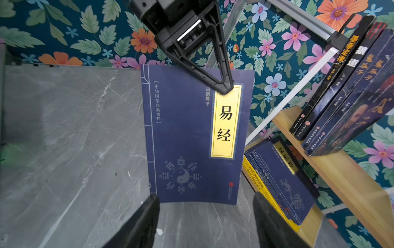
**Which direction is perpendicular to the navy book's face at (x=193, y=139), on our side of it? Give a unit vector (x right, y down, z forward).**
(-0.03, 0.31, -0.95)

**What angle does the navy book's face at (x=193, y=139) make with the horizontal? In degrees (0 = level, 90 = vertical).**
64°.

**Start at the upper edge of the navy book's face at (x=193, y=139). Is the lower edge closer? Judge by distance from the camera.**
No.

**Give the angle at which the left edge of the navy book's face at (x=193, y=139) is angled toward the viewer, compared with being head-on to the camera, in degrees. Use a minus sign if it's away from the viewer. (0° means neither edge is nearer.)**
-3

